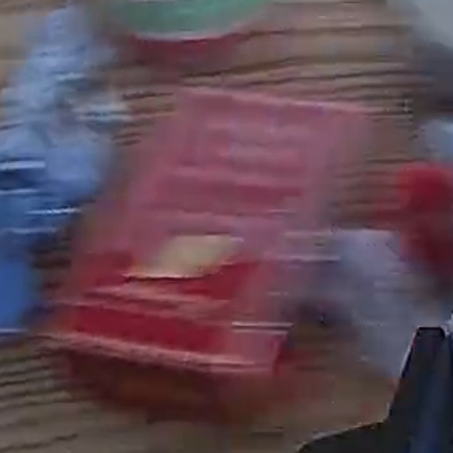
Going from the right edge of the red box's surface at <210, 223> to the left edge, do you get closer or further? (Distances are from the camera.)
Further.

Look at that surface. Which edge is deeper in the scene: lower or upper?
Upper.

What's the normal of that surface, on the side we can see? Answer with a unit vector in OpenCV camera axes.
[-0.22, -0.65, -0.72]

